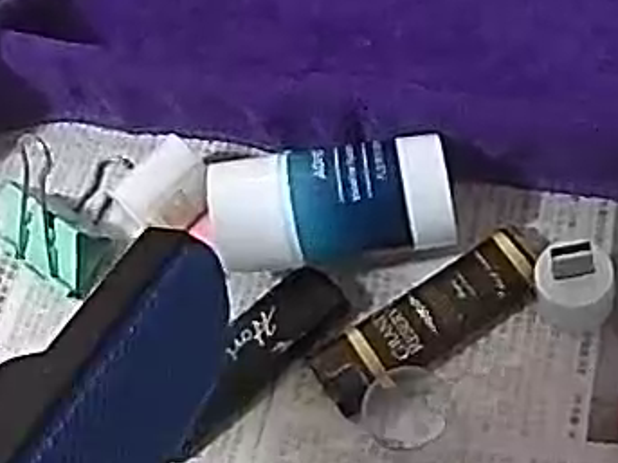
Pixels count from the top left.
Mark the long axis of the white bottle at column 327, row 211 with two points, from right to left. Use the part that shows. column 454, row 197 and column 200, row 222
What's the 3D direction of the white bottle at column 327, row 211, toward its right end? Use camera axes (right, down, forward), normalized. [0.99, -0.11, -0.10]
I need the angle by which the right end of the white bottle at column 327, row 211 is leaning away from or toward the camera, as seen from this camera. 5° toward the camera
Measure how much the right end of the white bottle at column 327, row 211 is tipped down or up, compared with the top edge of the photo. 6° up
